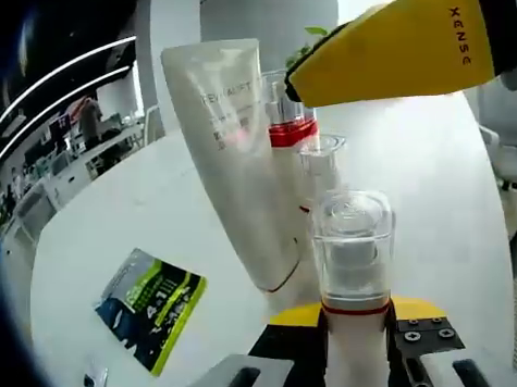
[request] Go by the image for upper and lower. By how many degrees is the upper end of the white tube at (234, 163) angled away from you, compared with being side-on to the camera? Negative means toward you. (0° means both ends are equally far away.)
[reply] -22
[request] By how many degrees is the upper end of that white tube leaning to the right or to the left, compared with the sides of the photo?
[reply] 16 degrees left
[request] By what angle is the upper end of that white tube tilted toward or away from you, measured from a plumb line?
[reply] 5 degrees away
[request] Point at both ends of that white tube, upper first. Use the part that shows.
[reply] (211, 33) and (282, 287)
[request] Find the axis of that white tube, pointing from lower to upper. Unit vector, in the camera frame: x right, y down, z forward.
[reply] (-0.28, -0.87, -0.42)
